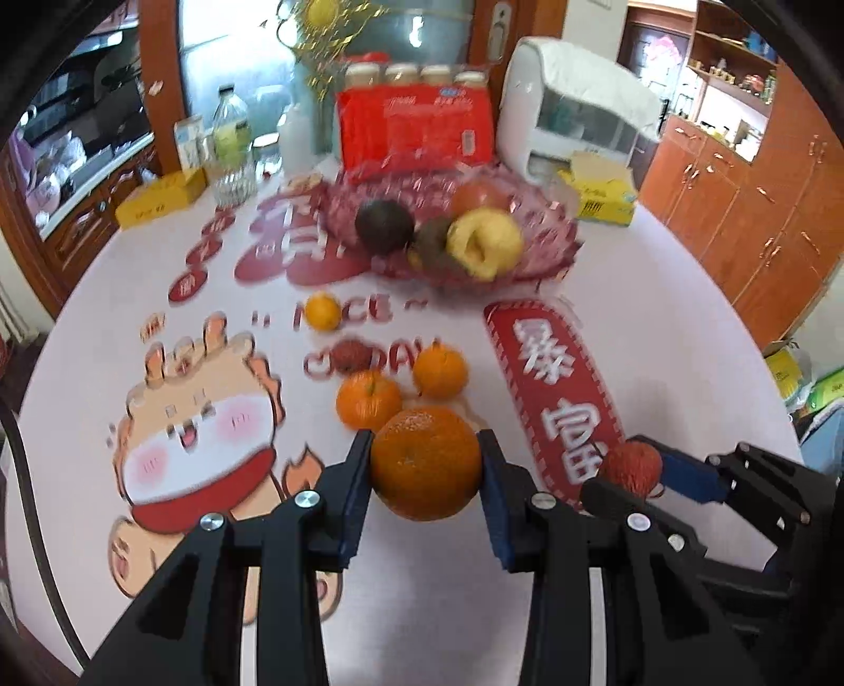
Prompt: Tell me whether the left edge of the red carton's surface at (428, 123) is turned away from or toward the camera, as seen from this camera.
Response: Toward the camera.

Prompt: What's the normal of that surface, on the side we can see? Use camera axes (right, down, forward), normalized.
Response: x=0.44, y=0.49, z=-0.75

